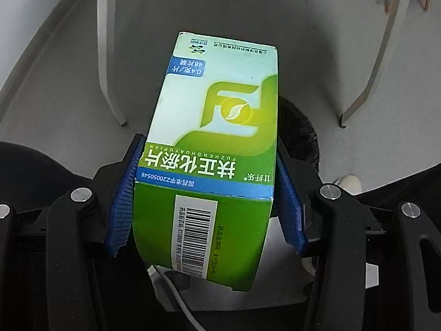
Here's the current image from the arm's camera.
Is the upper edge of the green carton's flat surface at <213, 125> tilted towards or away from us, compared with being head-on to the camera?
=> away from us
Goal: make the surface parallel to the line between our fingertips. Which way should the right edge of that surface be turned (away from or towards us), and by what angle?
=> 0°
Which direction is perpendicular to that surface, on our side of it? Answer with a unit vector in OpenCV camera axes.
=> (0.06, -0.35, -0.94)
